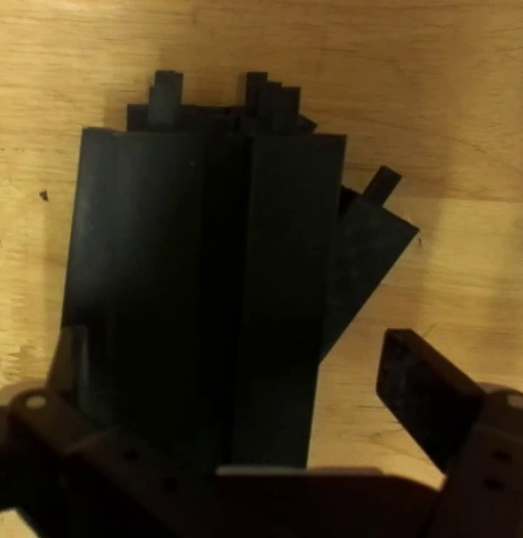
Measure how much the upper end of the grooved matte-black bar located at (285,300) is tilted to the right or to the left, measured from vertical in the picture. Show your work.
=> Ends: upper (300,134); lower (270,469)
Result: 5 degrees right
